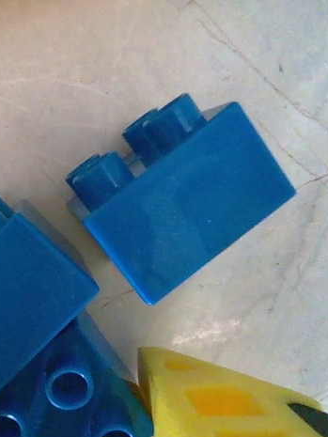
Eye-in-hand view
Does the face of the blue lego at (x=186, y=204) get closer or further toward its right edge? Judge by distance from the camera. further
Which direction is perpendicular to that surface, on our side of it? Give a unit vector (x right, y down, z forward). (0.33, 0.11, -0.94)
